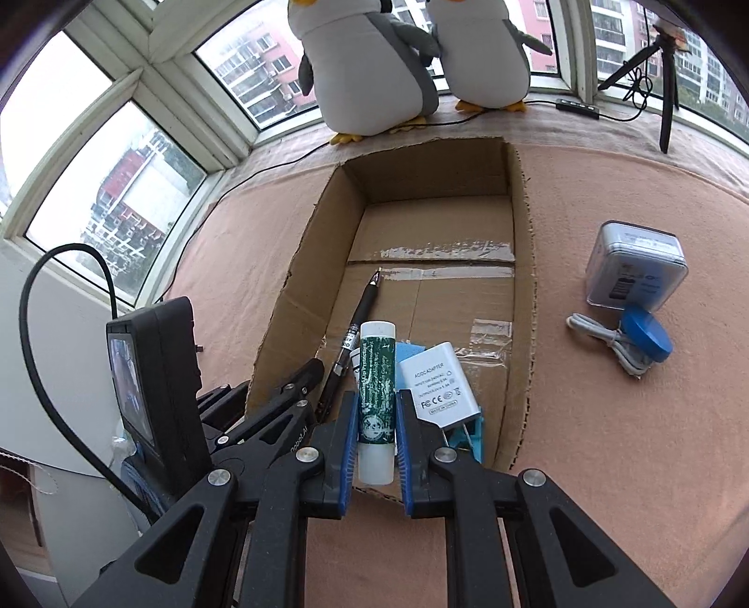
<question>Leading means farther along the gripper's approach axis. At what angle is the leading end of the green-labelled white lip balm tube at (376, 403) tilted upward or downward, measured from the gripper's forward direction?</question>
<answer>up by 65 degrees</answer>
